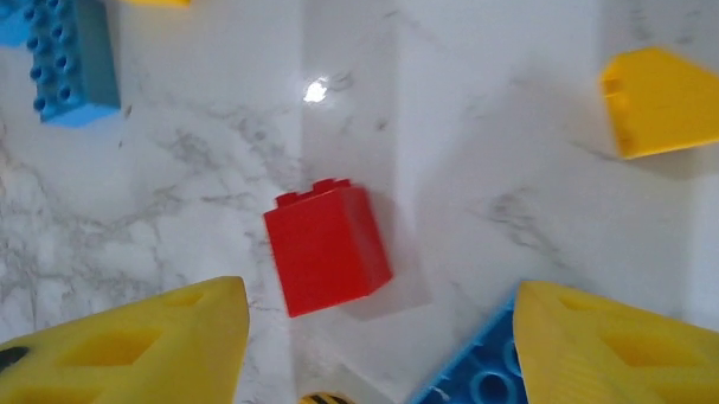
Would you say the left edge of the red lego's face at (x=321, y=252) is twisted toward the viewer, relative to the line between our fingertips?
nope
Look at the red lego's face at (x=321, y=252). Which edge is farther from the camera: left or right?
left
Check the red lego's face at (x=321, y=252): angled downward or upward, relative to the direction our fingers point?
up
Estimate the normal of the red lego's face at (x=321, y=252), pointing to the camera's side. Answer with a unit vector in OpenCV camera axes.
[-0.33, 0.03, -0.94]
